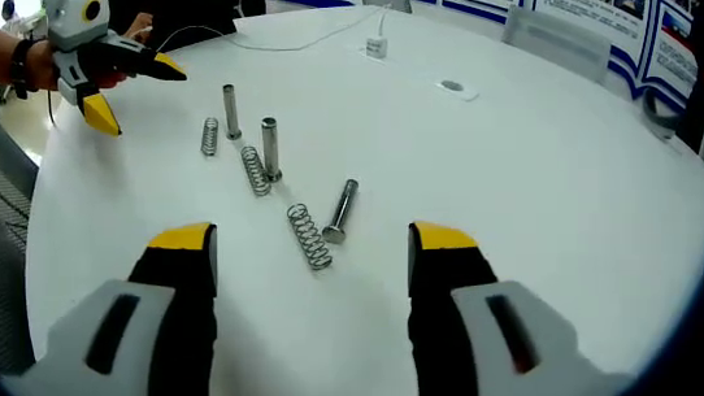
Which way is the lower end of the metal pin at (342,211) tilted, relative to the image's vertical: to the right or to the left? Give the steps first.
Ends: lower (330,242); upper (353,179)
Result: to the left
